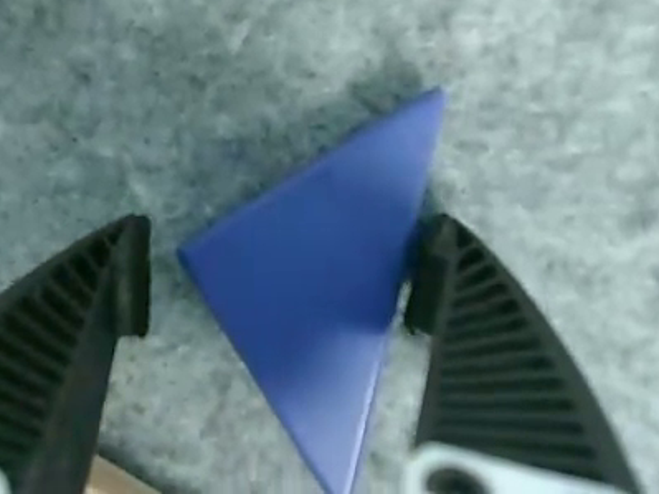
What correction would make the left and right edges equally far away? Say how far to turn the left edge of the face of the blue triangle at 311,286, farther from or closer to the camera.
Turn it farther from the camera by 4°

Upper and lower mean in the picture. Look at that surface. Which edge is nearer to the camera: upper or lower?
Upper

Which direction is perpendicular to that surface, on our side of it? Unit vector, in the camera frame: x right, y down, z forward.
x=0.10, y=0.12, z=-0.99

